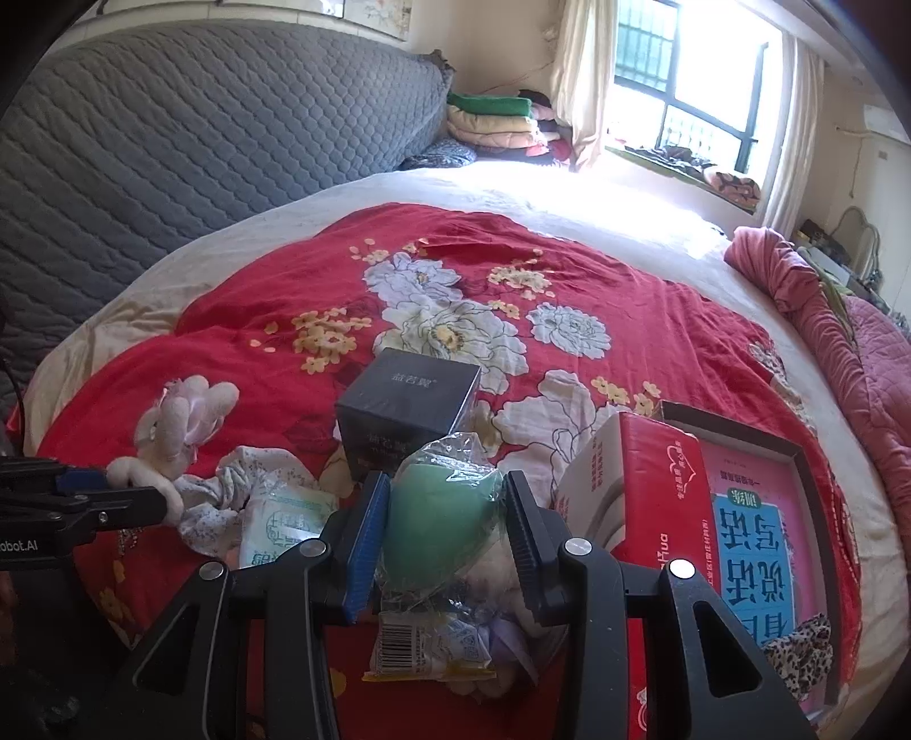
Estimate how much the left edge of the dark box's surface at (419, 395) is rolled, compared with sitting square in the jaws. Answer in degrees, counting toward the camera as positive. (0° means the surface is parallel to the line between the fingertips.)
2
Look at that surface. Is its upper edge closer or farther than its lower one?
Farther
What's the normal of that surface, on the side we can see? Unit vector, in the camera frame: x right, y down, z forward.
[0.04, -0.82, -0.57]
